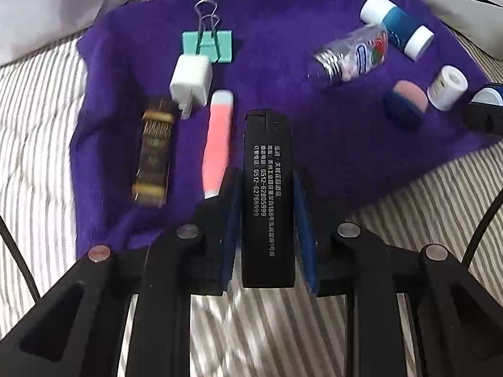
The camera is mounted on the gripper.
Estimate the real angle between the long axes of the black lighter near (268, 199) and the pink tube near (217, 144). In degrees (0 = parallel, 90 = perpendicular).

6 degrees

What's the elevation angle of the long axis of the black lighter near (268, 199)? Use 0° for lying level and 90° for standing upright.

6 degrees

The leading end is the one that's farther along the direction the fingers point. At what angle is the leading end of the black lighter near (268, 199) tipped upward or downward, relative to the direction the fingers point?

44 degrees upward

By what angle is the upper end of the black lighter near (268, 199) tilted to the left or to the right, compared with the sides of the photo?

1 degree to the left

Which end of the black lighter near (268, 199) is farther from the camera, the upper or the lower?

the upper end

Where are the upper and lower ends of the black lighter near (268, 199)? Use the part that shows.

(265, 109) and (270, 288)

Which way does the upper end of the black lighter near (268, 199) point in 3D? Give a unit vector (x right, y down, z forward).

[0.00, -0.97, 0.23]

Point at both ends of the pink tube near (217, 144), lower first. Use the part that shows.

(210, 198) and (224, 89)

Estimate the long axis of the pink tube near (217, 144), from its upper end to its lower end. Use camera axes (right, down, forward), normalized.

[-0.06, 0.95, -0.31]

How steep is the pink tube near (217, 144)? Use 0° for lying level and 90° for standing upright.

1 degree

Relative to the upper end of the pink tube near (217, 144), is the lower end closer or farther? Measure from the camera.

closer

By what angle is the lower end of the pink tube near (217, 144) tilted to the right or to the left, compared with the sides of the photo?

7 degrees to the left

